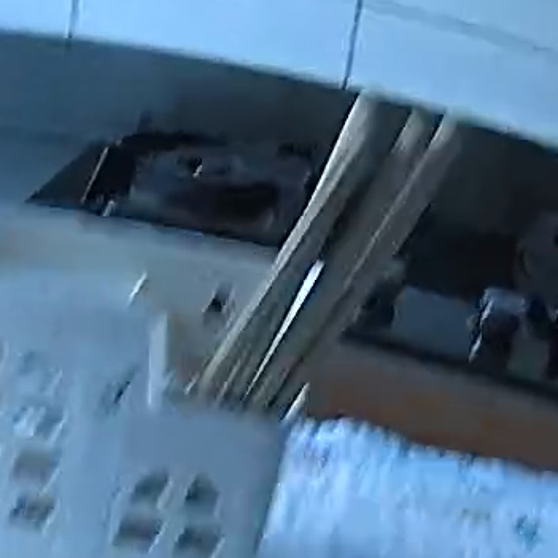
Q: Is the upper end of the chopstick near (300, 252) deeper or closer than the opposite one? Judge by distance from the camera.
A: Closer
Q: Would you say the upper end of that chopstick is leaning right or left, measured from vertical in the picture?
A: Right
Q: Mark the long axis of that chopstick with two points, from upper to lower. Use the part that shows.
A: (386, 100) and (210, 404)
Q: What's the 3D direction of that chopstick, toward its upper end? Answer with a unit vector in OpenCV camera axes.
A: [0.38, -0.65, -0.66]
